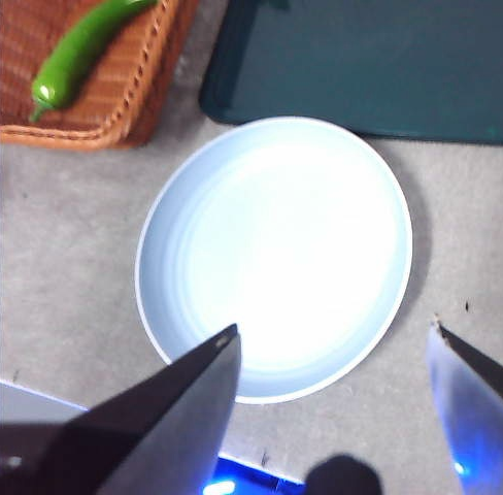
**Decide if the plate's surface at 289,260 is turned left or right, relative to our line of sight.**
left

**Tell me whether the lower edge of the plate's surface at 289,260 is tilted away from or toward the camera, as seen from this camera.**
toward

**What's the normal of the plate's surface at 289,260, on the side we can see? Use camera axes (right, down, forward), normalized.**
x=-0.42, y=-0.26, z=-0.87

